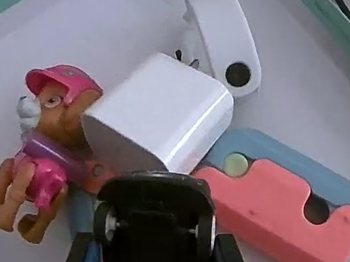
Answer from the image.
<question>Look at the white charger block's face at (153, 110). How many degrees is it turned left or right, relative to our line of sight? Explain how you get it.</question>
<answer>Normal (right, down, forward): x=-0.04, y=-0.44, z=-0.90
Result: 6° left.</answer>
